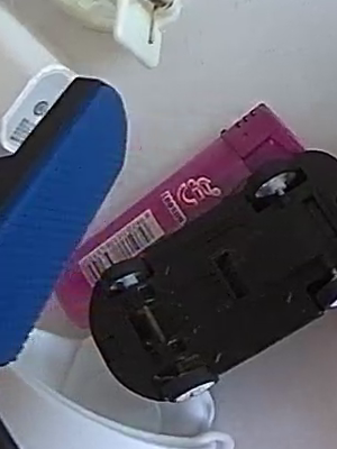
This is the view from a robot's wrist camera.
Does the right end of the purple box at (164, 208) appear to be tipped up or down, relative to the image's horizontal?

Up

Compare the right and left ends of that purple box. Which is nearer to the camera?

Right

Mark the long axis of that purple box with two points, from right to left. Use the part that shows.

(279, 116) and (48, 296)

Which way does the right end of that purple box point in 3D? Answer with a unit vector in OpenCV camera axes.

(0.75, -0.61, -0.27)

